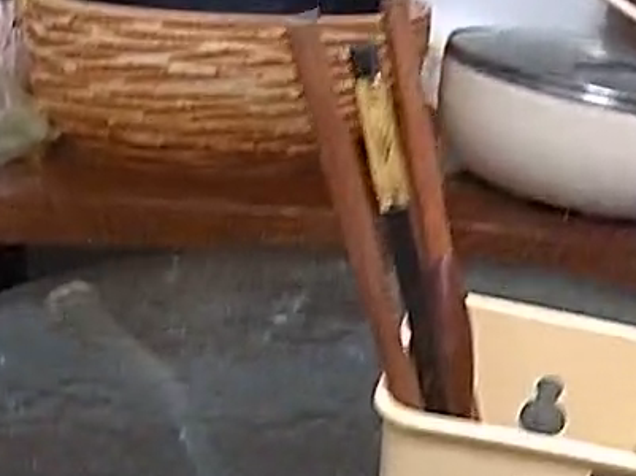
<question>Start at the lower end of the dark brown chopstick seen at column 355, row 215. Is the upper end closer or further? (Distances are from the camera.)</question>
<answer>Closer</answer>
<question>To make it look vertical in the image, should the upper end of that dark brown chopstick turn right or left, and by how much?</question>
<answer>Turn it 16 degrees right</answer>
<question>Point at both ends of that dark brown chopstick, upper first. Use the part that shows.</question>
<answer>column 301, row 19 and column 411, row 412</answer>
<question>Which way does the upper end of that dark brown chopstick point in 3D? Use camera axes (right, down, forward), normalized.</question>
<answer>x=-0.28, y=-0.92, z=-0.28</answer>
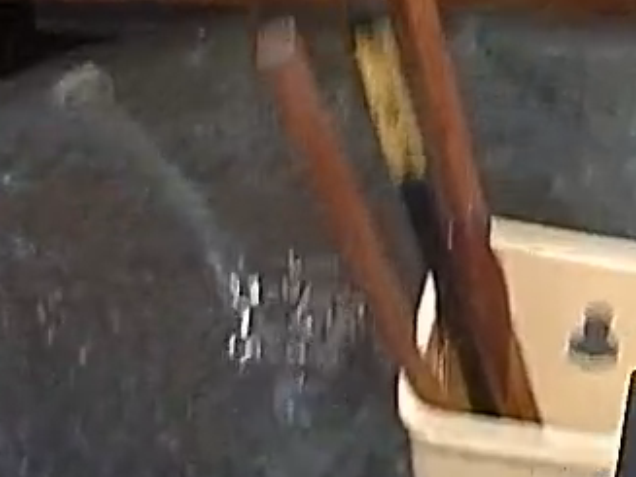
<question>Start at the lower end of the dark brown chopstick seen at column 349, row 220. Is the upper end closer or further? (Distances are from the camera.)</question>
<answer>Closer</answer>
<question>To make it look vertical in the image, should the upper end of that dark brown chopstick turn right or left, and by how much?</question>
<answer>Turn it 24 degrees right</answer>
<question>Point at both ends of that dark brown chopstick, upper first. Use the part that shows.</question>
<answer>column 267, row 24 and column 438, row 413</answer>
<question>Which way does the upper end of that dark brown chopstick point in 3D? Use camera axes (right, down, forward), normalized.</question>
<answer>x=-0.37, y=-0.80, z=-0.47</answer>
